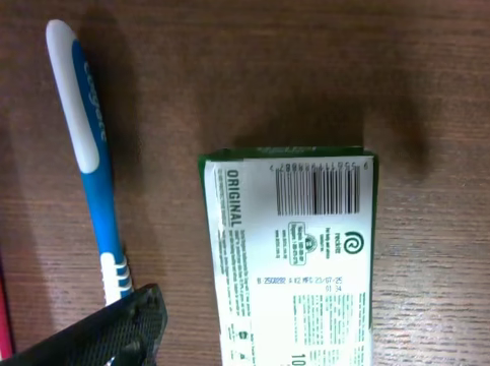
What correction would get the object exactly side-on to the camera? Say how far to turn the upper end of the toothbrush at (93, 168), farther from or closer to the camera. turn it 11° farther from the camera
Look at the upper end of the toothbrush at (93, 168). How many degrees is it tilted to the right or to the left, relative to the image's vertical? 12° to the left
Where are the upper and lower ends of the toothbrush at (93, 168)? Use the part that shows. (62, 21) and (121, 300)
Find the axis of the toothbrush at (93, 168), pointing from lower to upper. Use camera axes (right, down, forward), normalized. (-0.09, -0.97, -0.25)
